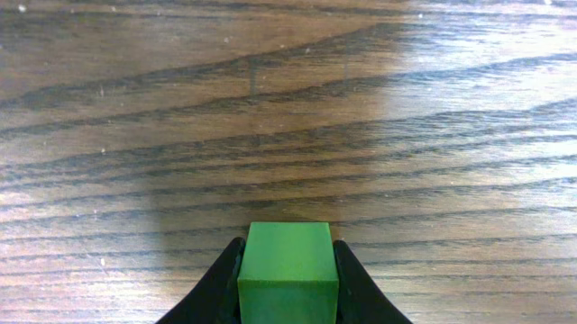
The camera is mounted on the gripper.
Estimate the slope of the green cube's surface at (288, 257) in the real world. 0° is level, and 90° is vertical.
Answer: 86°
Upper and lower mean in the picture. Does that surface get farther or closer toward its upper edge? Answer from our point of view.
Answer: Farther
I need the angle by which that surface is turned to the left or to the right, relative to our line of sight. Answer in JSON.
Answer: {"direction": "right", "degrees": 1}
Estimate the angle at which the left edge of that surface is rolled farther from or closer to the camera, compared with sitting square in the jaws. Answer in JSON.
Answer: {"direction": "farther", "degrees": 1}
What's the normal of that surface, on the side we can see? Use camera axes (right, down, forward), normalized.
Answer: x=0.01, y=-0.91, z=-0.41
